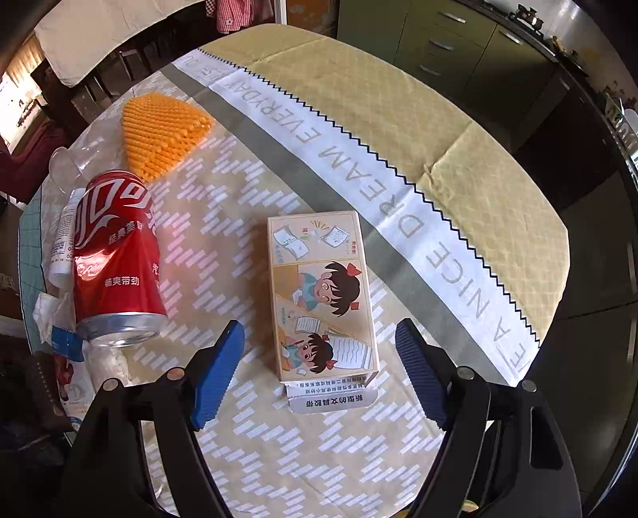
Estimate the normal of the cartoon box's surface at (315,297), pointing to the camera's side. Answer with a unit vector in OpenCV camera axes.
[0.01, -0.29, -0.96]
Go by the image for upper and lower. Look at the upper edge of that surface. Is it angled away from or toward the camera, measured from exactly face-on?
away
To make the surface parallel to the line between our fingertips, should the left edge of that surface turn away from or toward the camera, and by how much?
0°
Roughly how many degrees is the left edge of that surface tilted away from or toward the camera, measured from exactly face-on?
0°
